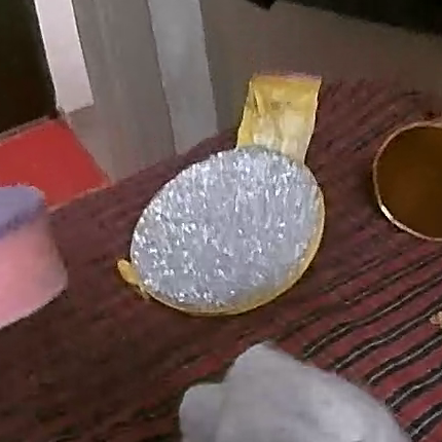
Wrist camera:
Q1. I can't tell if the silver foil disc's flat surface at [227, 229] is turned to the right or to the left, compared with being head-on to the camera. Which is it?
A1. Left.

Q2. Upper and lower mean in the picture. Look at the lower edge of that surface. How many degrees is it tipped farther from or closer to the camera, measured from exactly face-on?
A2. Closer by 37 deg.

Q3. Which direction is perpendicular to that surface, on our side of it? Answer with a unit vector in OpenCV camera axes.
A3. (-0.35, -0.58, -0.74)

